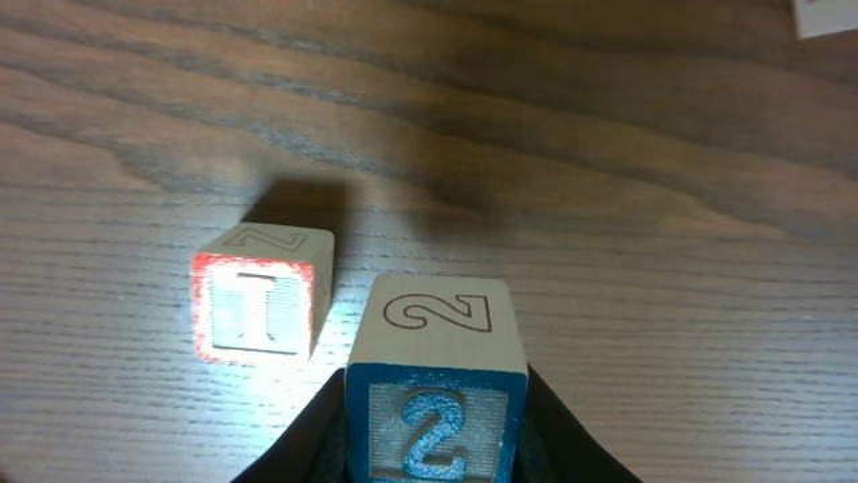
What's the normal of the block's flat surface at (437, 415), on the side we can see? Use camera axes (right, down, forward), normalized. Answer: [0.00, 0.27, -0.96]
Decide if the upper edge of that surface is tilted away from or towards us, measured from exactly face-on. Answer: Towards us.
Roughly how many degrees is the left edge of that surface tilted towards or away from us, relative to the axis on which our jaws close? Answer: 0 degrees.
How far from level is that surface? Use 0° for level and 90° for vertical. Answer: 3 degrees.
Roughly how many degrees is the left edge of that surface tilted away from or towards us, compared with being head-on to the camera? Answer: Towards us by 1 degree.
